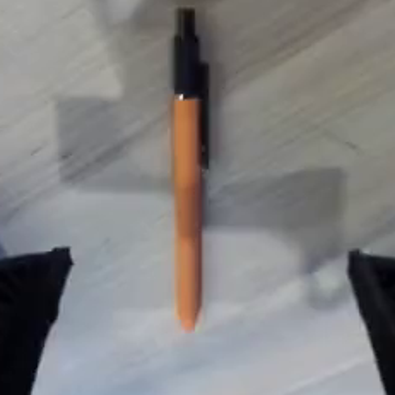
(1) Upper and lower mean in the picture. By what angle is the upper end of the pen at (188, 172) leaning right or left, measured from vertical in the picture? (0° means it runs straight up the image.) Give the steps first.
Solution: Ends: upper (189, 9); lower (188, 330)
Result: 0°
